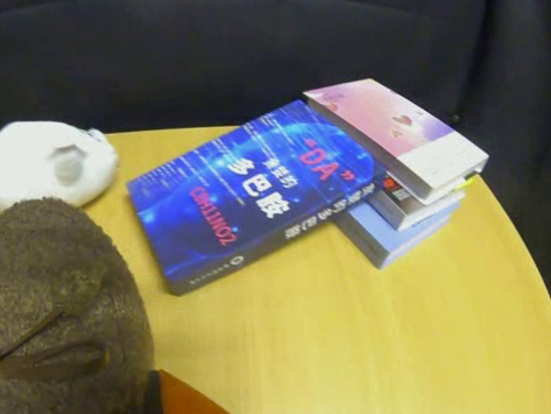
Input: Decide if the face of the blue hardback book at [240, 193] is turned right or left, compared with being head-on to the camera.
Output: Left
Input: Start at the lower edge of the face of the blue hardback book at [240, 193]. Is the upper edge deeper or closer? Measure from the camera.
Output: Deeper
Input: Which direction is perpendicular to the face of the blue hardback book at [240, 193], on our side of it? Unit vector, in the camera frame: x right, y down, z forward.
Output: [-0.10, -0.59, -0.80]
